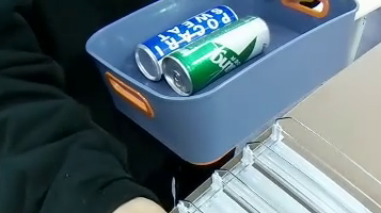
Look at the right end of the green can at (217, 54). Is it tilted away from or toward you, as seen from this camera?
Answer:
away
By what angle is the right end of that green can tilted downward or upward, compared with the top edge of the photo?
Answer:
up by 30°
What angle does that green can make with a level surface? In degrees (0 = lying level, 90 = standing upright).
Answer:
1°
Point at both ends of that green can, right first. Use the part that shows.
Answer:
(268, 27) and (168, 83)
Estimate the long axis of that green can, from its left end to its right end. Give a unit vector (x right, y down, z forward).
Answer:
x=0.75, y=-0.51, z=0.41
